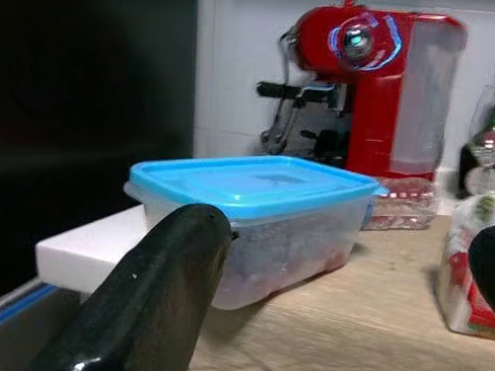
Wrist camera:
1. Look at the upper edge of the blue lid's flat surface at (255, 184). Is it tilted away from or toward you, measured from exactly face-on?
away from me
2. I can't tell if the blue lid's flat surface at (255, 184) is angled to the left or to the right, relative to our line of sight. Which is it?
to the right
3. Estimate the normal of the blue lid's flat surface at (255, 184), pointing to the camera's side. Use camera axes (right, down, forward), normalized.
x=0.08, y=-0.97, z=-0.21
